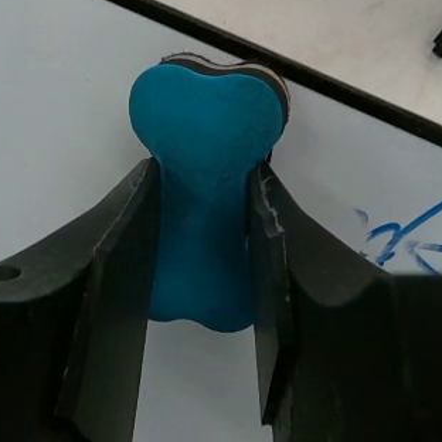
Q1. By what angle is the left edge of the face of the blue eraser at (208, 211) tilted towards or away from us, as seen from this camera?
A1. 2° away

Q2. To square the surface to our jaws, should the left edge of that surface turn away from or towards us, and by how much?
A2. 0°

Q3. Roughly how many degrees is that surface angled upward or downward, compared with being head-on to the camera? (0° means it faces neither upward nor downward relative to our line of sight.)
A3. 23° down

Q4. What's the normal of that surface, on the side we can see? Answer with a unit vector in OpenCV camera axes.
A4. (-0.01, 0.41, -0.91)

